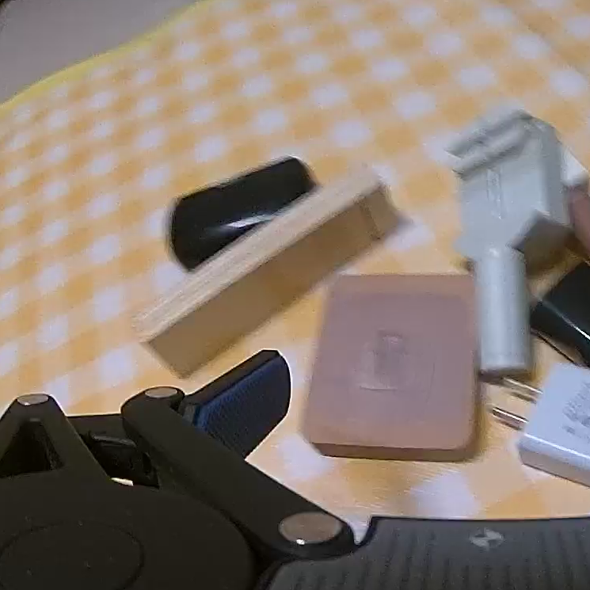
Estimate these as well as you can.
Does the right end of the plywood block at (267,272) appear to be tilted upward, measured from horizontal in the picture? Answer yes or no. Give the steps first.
Ends: right (389,192); left (149,354)
Result: Yes.
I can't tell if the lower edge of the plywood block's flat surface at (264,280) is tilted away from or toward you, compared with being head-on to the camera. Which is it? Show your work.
Normal (right, down, forward): [0.42, 0.57, -0.70]
Result: Away from me.
